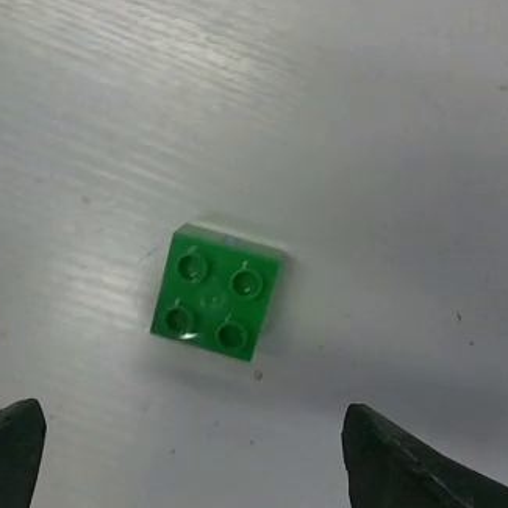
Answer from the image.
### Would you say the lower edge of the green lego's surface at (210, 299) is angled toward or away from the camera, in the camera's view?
away from the camera

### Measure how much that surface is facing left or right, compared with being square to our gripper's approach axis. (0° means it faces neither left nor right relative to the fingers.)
left by 9 degrees

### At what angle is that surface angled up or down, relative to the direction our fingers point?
up by 32 degrees

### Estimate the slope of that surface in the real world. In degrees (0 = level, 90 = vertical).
1 degree

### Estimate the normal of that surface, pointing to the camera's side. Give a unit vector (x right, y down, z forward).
[-0.08, 0.17, -0.98]

